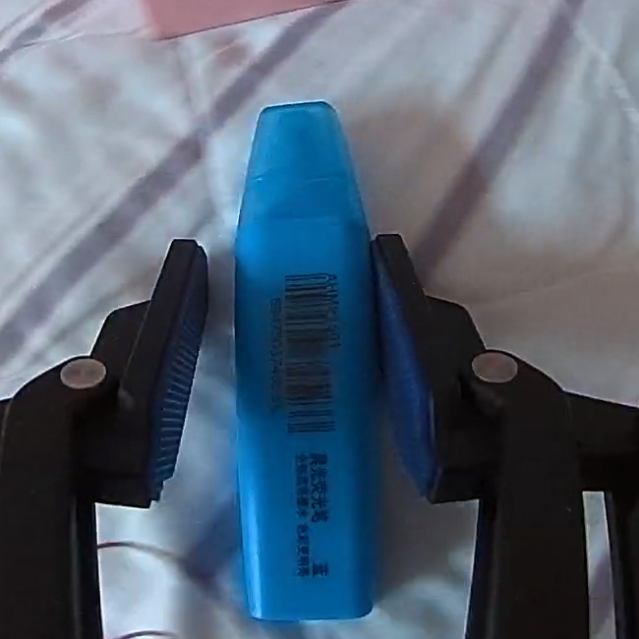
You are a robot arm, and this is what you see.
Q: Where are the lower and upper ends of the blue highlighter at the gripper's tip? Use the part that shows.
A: (309, 620) and (300, 102)
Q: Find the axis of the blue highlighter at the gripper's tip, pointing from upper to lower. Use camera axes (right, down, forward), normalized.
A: [0.03, 0.99, -0.13]
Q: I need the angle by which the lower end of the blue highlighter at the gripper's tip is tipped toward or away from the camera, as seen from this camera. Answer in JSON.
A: {"direction": "toward", "degrees": 4}
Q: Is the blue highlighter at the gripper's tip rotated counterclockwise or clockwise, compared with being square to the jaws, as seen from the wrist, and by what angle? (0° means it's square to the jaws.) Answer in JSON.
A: {"direction": "none", "degrees": 0}
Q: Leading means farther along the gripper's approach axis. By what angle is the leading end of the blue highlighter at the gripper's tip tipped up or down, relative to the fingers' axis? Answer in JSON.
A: {"direction": "up", "degrees": 46}
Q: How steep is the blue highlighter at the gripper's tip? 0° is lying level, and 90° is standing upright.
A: 10 degrees.
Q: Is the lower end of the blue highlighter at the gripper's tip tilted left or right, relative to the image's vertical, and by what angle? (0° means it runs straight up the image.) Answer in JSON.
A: {"direction": "right", "degrees": 1}
